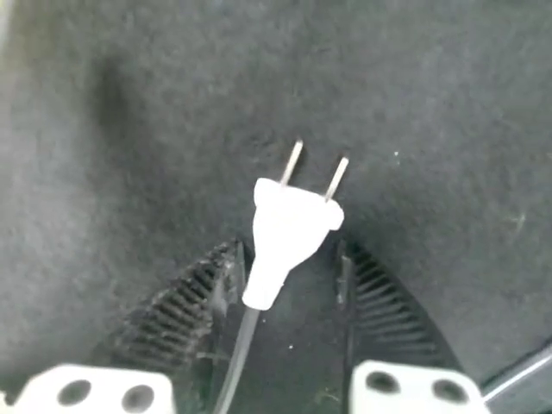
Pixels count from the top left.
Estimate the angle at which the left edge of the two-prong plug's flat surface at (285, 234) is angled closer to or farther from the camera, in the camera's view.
4 deg farther
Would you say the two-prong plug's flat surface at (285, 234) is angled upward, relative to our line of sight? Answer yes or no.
No
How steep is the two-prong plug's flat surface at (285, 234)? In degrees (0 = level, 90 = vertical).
2 deg
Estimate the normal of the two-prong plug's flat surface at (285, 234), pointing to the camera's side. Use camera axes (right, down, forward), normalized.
(-0.08, 0.42, -0.90)
